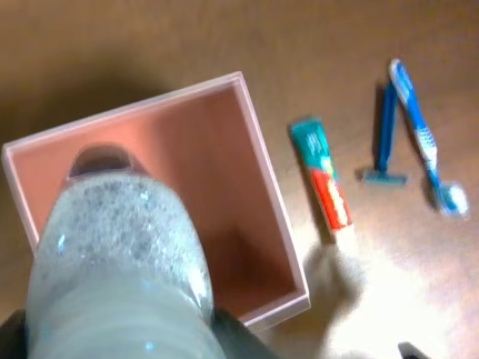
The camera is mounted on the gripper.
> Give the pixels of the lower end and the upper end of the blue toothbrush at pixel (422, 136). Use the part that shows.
(452, 216) and (394, 59)
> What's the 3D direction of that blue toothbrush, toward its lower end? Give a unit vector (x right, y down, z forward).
[0.37, 0.92, 0.14]
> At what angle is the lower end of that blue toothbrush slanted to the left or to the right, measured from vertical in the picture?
to the right by 20 degrees
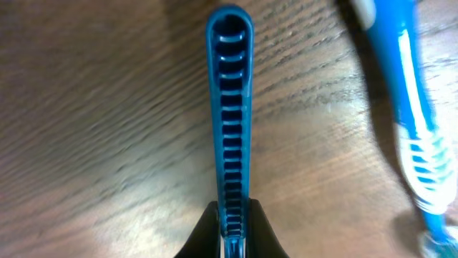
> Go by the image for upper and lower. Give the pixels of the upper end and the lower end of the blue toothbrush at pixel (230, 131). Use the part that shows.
(226, 6) and (235, 257)
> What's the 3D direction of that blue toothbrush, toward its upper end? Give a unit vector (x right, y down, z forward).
[-0.04, -0.90, -0.43]
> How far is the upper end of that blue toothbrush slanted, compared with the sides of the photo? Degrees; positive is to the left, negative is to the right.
2
